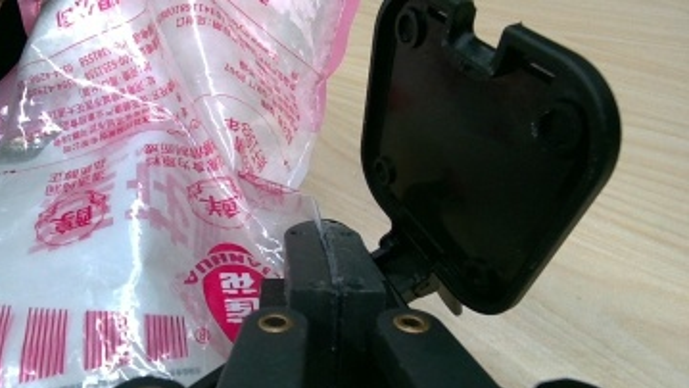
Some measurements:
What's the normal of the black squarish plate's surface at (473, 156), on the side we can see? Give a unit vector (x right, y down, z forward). (-0.89, 0.30, -0.35)
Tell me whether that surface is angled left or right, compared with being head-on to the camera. left
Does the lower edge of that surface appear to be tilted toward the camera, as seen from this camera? no
